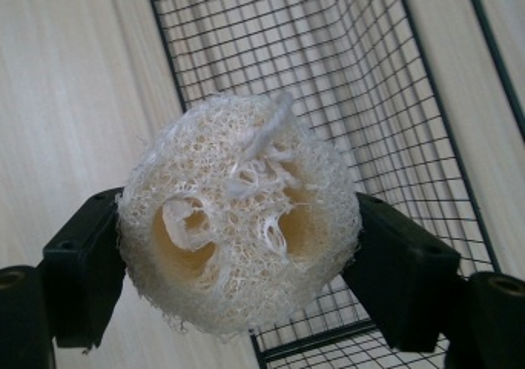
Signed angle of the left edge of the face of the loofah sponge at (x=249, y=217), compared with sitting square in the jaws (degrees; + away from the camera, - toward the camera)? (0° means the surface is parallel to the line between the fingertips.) -1
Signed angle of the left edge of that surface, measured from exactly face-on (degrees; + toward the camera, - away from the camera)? 11
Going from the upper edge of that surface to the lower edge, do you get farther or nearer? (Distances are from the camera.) Farther.
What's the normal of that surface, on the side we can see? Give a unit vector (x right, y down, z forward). [0.21, 0.17, -0.96]
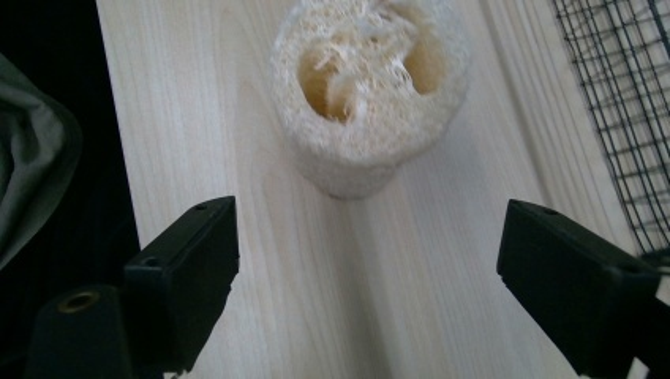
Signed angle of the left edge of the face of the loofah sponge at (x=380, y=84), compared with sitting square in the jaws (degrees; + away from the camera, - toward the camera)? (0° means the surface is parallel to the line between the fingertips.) -1
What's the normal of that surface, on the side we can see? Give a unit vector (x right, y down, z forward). [0.03, 0.00, -1.00]
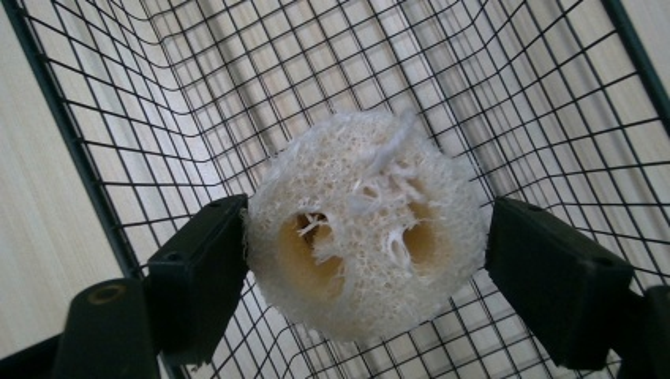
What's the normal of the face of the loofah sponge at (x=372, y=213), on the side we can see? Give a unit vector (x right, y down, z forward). [-0.06, 0.27, -0.96]
